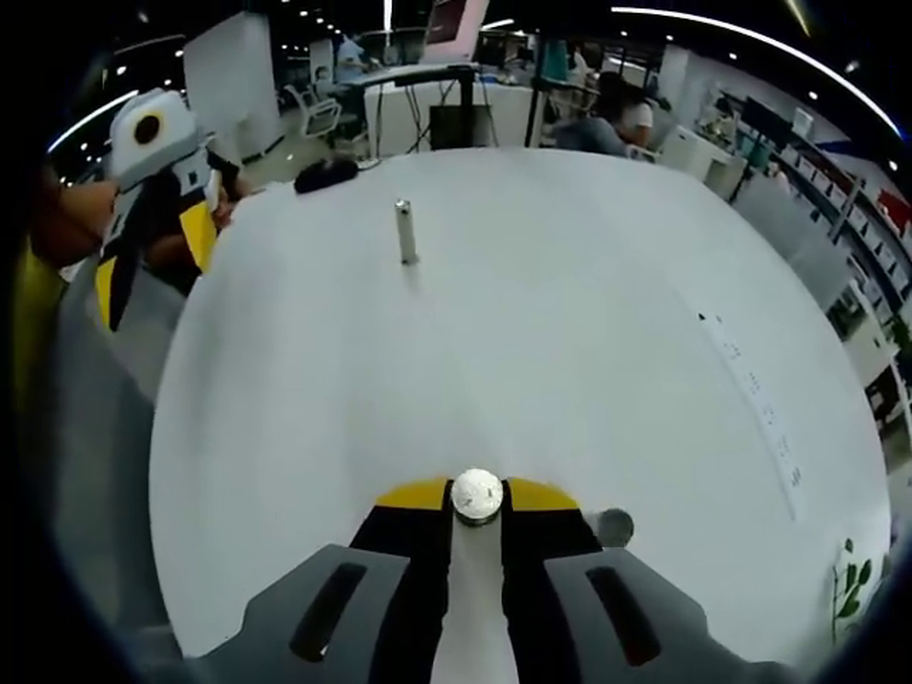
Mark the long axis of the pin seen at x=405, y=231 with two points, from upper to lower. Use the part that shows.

x=402, y=198 and x=409, y=264

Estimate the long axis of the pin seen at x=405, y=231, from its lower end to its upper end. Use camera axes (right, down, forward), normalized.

[0.01, -0.57, -0.82]

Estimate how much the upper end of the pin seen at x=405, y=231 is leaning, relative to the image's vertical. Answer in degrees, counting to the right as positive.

-7

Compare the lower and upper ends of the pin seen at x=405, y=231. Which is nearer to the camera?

upper

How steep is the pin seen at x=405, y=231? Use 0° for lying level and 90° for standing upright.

88 deg

